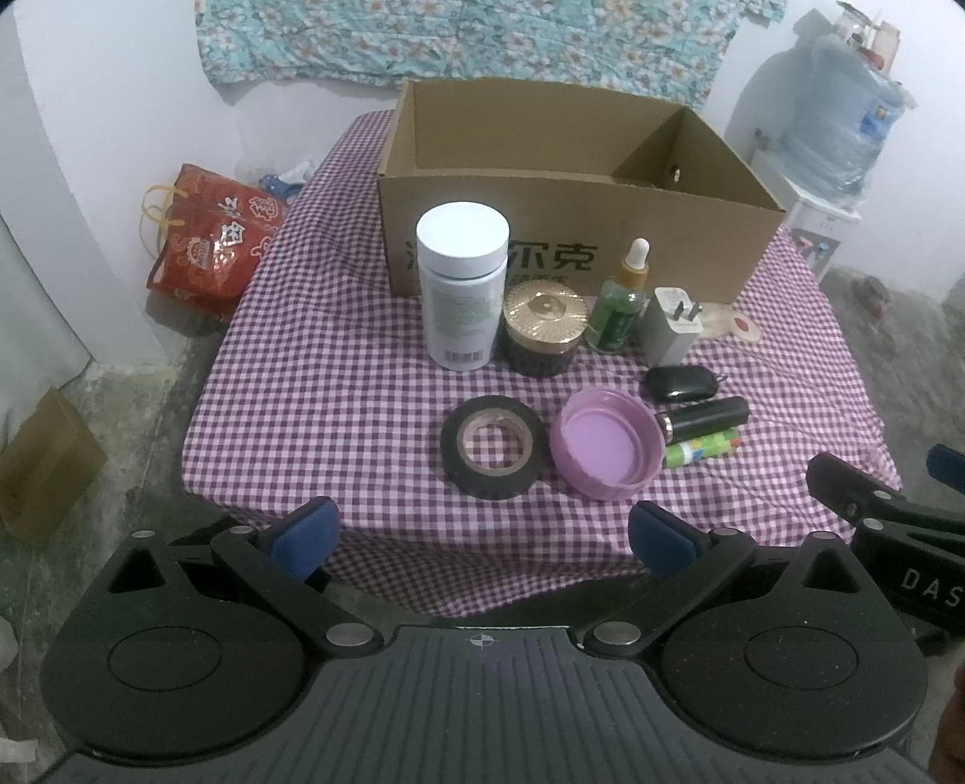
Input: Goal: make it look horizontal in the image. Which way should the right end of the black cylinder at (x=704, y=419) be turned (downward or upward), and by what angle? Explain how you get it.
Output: Ends: right (x=749, y=408); left (x=659, y=431)
Result: Turn it 14° down.
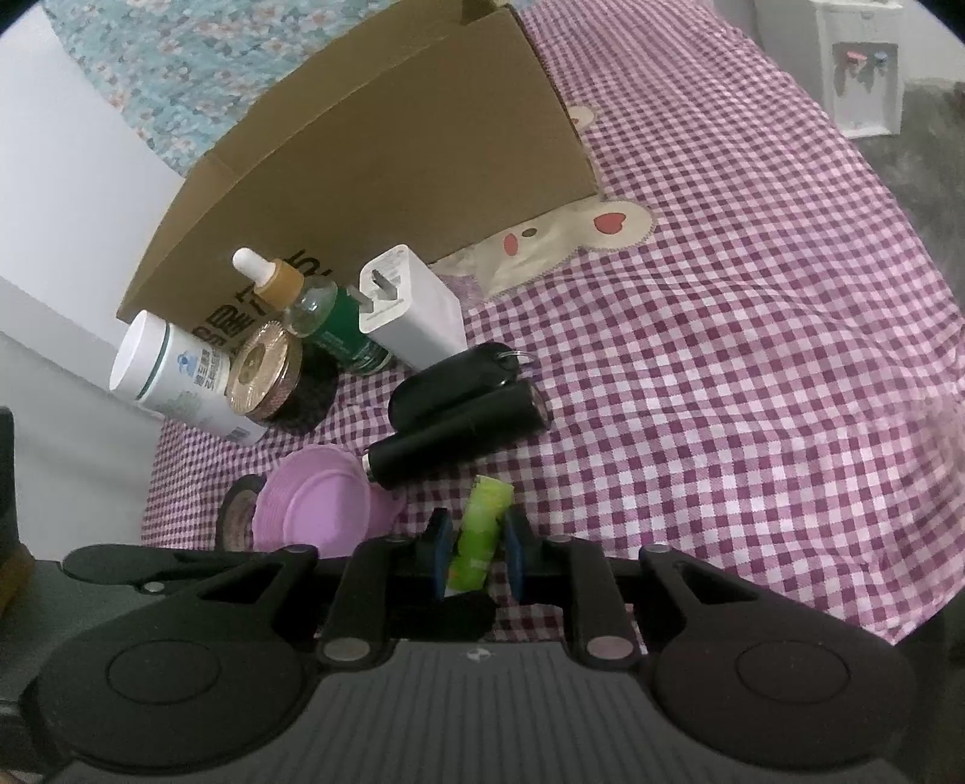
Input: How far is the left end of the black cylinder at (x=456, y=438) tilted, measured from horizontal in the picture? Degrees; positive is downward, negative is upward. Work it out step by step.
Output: Ends: left (x=368, y=476); right (x=543, y=399)
Result: 24
